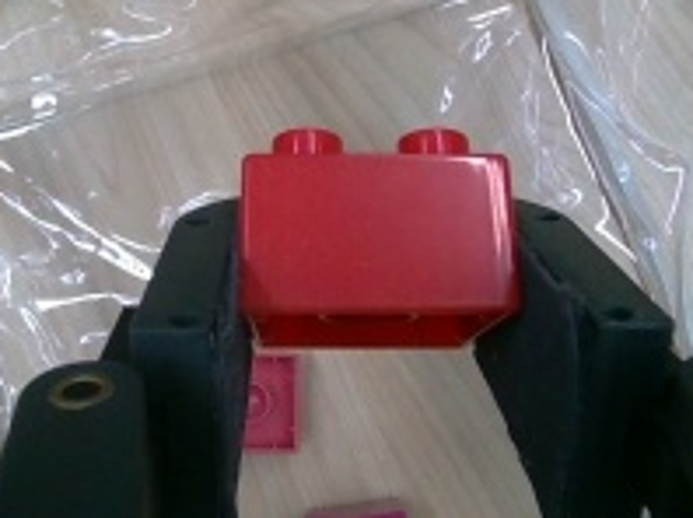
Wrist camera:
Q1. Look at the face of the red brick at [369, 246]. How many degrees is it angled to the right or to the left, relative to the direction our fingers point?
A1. left by 2°

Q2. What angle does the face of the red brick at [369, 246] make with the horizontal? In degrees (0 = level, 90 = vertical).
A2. 5°

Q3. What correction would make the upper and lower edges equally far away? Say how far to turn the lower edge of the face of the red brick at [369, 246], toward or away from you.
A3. turn it away from me by 13°

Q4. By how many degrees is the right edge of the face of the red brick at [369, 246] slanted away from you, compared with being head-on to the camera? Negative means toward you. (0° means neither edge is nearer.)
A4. 4

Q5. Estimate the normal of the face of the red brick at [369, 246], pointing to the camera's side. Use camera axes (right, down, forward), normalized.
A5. x=0.04, y=-0.21, z=-0.98

